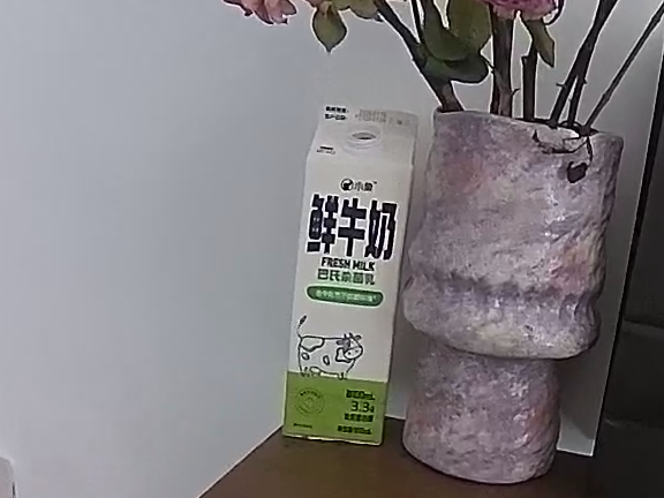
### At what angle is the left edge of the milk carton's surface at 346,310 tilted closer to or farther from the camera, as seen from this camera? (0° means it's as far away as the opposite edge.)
farther by 6 deg

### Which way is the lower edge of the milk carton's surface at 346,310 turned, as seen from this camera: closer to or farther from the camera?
farther

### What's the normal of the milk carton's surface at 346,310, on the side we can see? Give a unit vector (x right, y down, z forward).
(-0.11, 0.14, -0.98)

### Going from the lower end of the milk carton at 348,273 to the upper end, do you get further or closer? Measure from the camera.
closer

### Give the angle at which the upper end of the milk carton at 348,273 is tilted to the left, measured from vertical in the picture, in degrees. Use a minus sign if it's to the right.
-5

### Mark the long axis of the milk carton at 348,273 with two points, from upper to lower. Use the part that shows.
366,107 and 336,440

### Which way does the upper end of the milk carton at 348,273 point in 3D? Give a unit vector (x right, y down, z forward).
(0.08, -0.99, -0.14)

